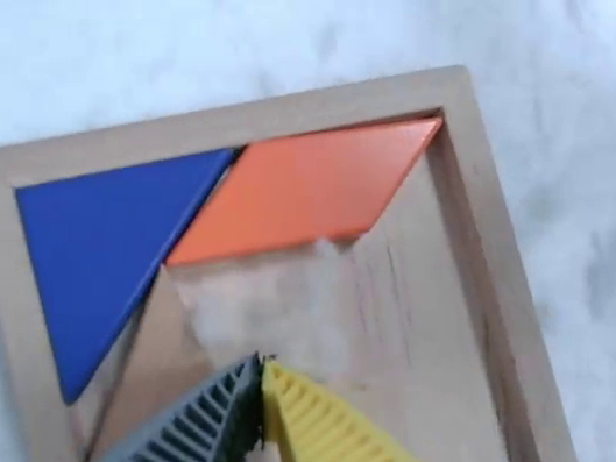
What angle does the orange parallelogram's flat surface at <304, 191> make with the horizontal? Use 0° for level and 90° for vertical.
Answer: 1 degree
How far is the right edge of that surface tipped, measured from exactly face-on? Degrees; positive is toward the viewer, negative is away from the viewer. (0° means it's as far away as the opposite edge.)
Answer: -11
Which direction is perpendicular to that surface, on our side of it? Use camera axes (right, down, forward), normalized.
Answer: x=0.19, y=-0.07, z=-0.98
